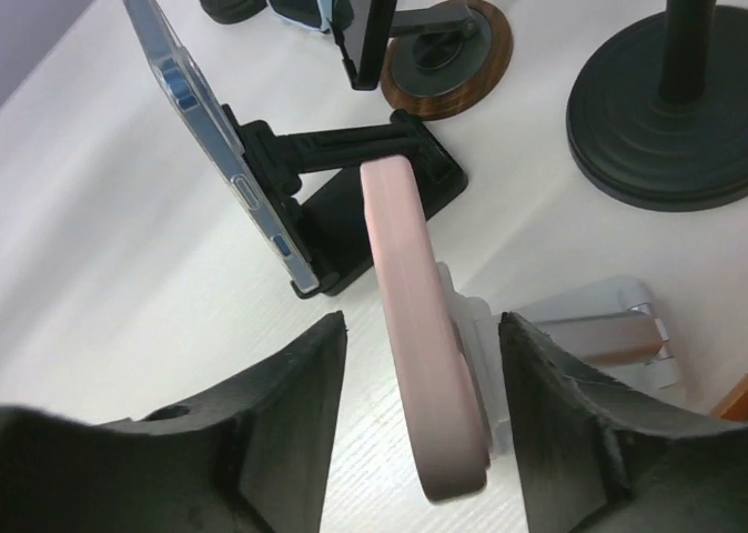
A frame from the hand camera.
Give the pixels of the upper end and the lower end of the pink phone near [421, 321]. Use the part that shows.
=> [382, 159] and [464, 495]
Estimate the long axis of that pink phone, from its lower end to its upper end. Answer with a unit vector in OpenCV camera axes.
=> x=-0.18, y=-0.87, z=0.47
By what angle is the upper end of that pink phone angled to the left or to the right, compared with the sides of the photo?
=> 14 deg left
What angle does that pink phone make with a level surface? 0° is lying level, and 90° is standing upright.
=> 1 deg
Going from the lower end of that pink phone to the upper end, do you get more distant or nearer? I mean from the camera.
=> more distant
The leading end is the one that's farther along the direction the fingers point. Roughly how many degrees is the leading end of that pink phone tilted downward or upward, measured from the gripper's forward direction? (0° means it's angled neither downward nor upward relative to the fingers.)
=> 12 deg up
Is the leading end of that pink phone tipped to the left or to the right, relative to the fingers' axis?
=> left
